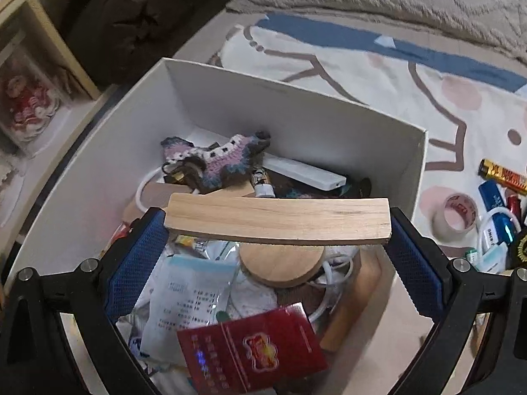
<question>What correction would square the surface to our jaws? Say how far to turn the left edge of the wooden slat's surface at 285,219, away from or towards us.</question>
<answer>turn it towards us by 4°</answer>
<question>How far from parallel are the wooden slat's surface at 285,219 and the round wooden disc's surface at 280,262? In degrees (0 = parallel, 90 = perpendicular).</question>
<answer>9°</answer>
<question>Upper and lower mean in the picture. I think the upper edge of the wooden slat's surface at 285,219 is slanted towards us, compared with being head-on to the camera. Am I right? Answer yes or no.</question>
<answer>no</answer>
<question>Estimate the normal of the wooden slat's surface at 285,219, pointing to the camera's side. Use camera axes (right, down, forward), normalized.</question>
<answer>[-0.11, -0.42, -0.90]</answer>
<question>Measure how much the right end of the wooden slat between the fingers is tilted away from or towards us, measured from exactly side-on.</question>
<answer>towards us by 6°</answer>
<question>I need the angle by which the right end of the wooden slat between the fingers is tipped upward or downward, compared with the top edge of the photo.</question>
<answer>downward by 3°</answer>
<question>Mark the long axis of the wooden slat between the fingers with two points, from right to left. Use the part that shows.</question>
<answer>390,221 and 165,211</answer>
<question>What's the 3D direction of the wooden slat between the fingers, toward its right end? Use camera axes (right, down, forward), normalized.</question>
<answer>[0.99, 0.04, -0.14]</answer>
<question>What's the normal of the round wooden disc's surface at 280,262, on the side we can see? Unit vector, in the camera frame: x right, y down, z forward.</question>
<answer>[-0.15, -0.55, -0.82]</answer>
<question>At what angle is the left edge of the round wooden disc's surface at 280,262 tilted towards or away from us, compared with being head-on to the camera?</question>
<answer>away from us by 6°</answer>
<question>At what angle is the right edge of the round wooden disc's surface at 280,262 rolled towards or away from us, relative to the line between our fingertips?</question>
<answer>towards us by 7°</answer>
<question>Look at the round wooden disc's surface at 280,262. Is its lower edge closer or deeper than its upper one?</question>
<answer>closer</answer>
